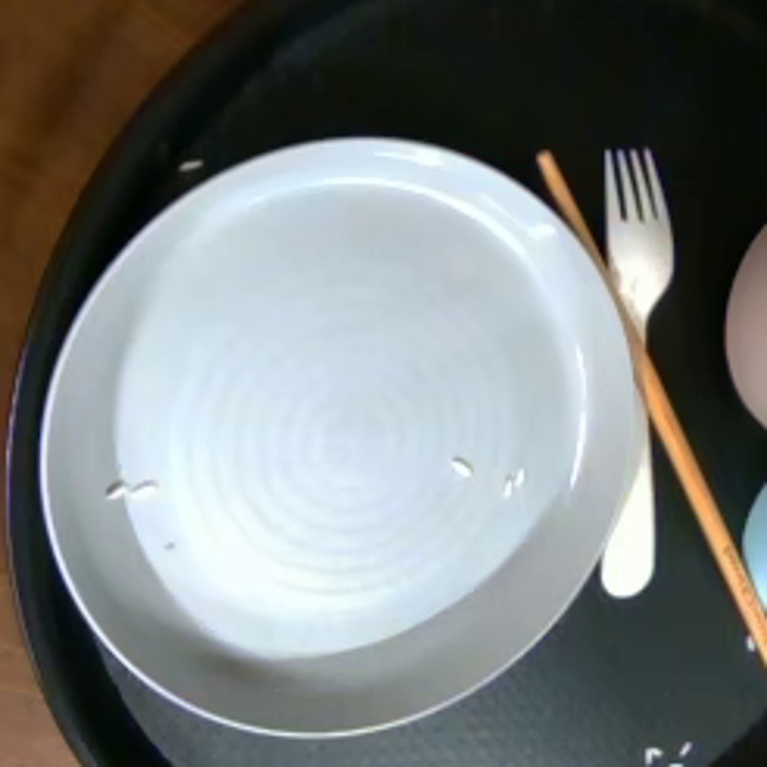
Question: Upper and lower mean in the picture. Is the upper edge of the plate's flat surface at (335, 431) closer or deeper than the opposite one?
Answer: closer

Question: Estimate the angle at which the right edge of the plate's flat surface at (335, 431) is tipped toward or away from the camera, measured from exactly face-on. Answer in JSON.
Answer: {"direction": "away", "degrees": 16}

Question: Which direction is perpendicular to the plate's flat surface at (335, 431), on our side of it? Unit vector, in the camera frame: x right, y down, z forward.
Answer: [0.31, 0.22, -0.92]

